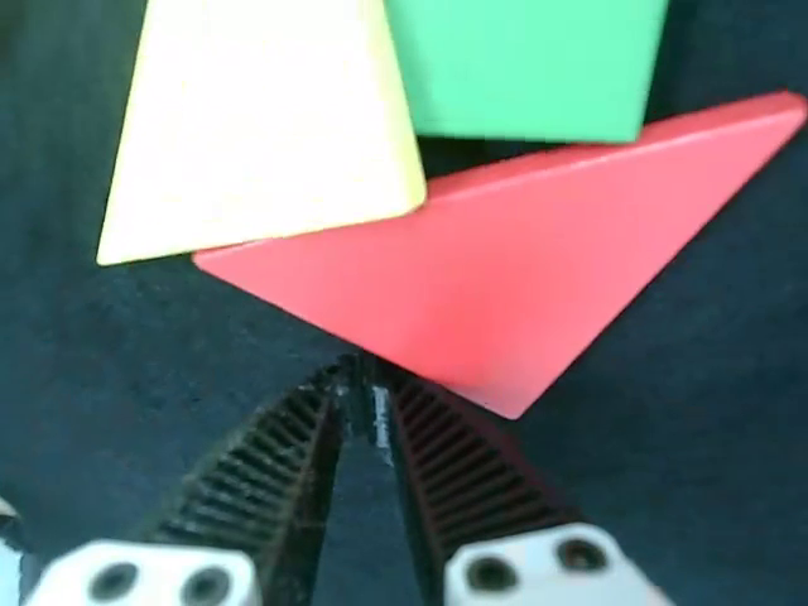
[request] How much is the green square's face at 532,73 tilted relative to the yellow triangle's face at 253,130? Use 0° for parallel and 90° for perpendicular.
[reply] 6°
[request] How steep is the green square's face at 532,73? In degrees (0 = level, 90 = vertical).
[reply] 0°
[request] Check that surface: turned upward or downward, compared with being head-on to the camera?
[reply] downward
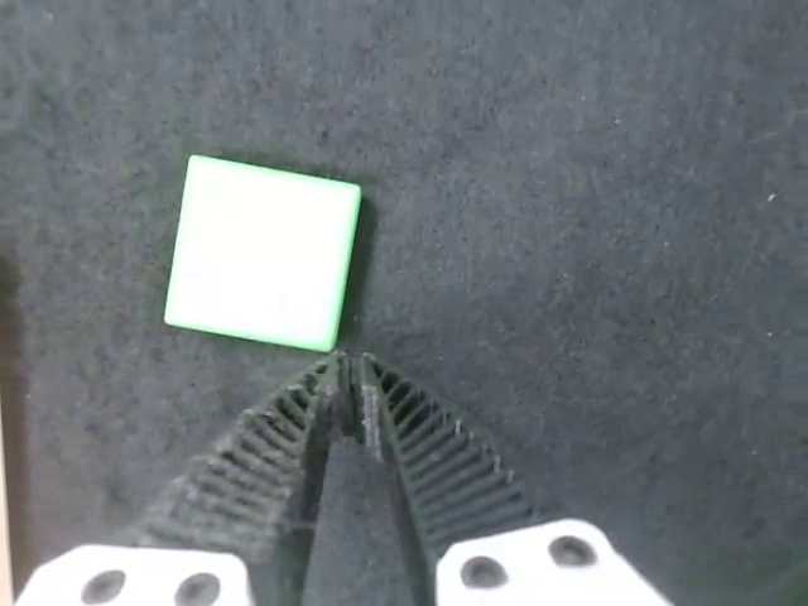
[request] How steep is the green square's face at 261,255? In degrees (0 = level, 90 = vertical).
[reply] 2°
